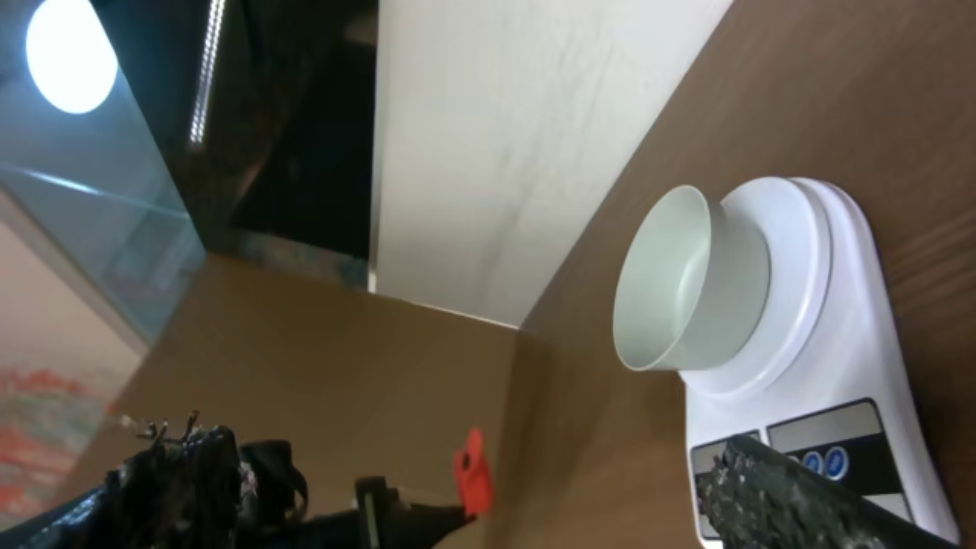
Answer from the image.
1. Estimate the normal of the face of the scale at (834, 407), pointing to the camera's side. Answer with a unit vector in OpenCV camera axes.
[-0.97, -0.20, -0.16]
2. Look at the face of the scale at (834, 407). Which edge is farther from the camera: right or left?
Left
